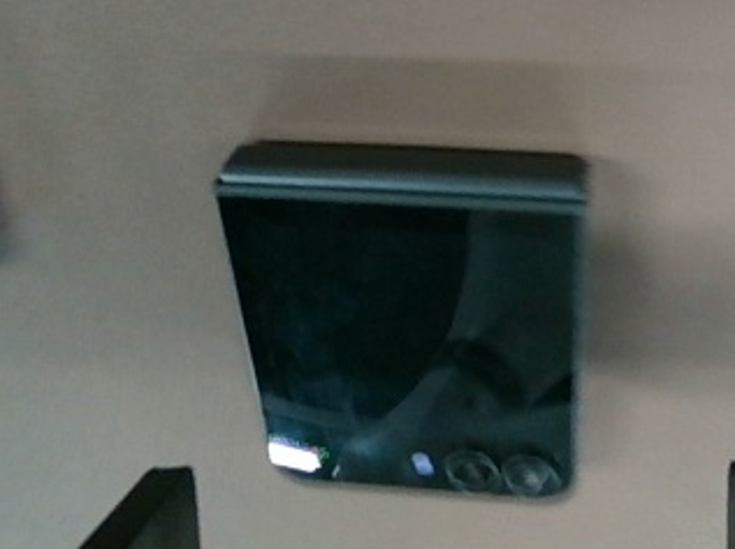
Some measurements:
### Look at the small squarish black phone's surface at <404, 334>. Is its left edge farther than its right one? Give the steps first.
Normal (right, down, forward): (-0.24, 0.59, -0.77)
Result: yes

